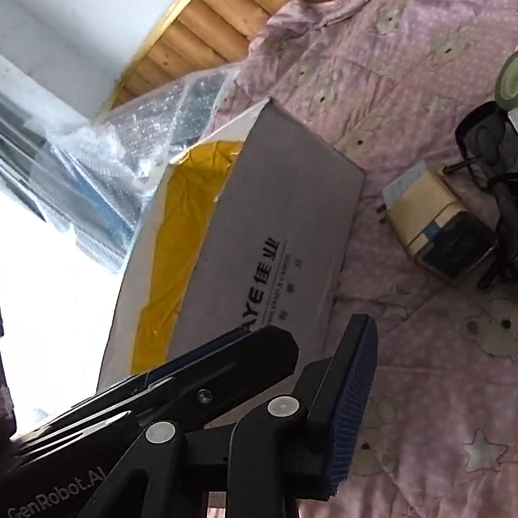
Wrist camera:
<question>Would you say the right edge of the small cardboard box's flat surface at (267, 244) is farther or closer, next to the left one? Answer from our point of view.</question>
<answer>farther</answer>
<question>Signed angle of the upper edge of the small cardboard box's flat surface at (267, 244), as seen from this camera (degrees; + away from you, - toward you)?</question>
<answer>5</answer>
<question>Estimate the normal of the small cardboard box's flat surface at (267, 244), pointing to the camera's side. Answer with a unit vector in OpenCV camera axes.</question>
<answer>(0.52, -0.05, -0.85)</answer>
